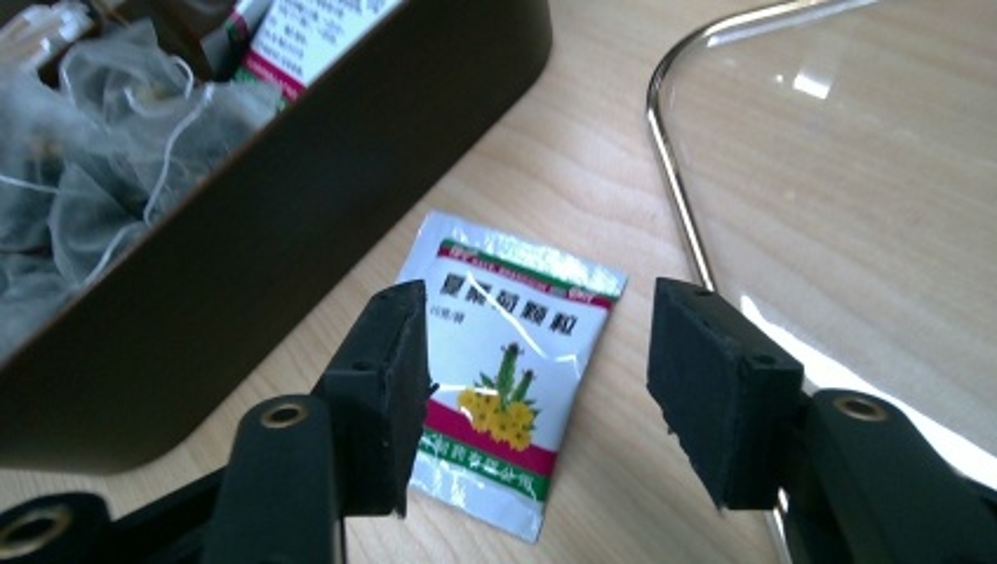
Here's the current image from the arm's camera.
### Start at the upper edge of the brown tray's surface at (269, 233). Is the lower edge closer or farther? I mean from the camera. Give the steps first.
Normal (right, down, forward): x=0.72, y=0.55, z=-0.41
Result: farther

